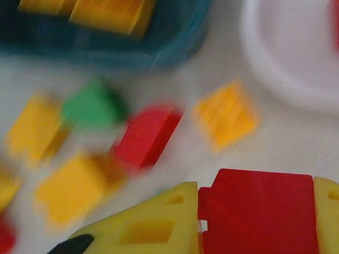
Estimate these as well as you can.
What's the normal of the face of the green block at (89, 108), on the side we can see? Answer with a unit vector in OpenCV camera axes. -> [-0.29, -0.02, -0.96]
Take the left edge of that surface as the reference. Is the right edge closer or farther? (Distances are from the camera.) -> Closer.
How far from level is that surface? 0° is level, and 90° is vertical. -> 1 degree.
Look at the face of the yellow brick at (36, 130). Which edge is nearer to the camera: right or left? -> The right edge.
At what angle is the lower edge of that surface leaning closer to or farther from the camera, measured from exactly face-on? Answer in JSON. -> {"direction": "closer", "degrees": 4}
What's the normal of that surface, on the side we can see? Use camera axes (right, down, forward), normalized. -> [-0.29, -0.04, -0.96]
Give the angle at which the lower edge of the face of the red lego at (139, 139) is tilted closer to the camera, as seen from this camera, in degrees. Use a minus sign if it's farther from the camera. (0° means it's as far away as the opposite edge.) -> 0
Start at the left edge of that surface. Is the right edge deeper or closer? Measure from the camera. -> Closer.
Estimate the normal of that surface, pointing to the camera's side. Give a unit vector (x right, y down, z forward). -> [-0.28, -0.04, -0.96]
